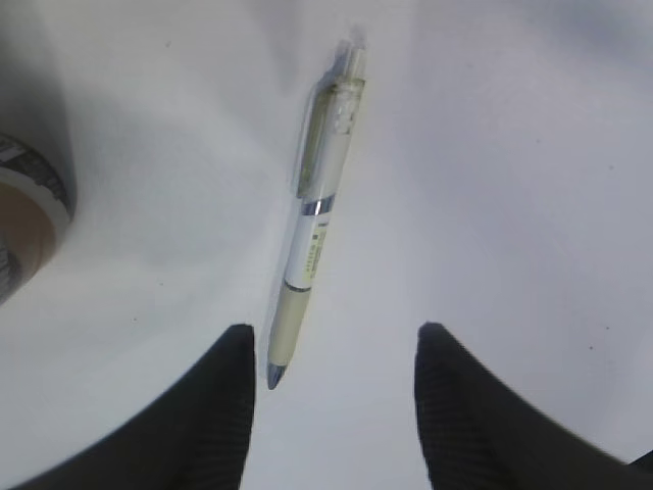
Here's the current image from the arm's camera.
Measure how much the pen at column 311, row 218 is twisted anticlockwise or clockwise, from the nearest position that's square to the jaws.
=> Clockwise by 12°
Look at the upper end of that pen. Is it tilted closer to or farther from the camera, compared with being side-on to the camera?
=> Closer
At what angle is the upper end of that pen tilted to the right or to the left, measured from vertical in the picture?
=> Right by 13°
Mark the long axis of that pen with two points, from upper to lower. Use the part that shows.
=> column 349, row 46 and column 273, row 389
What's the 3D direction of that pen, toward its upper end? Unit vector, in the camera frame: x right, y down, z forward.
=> [0.21, -0.89, -0.40]
